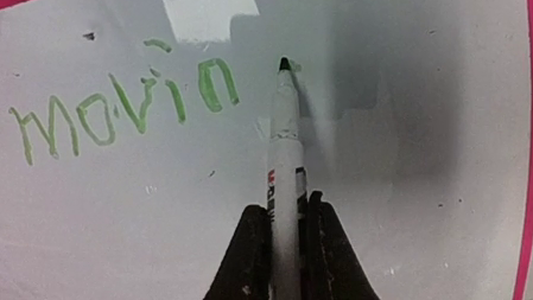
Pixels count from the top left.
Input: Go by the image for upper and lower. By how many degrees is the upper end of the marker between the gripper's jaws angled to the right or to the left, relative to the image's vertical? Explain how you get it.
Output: Ends: upper [284, 57]; lower [288, 299]
Result: 1 deg left
